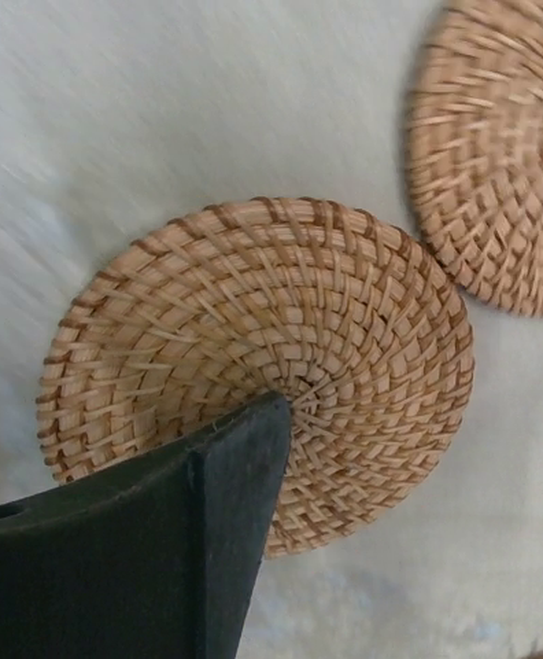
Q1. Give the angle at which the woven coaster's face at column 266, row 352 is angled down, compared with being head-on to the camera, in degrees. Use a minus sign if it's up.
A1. 28

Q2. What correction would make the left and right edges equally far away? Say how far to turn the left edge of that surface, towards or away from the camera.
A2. Turn it away from the camera by 8 degrees

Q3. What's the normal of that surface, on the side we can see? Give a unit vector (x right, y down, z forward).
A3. (0.12, 0.43, -0.89)

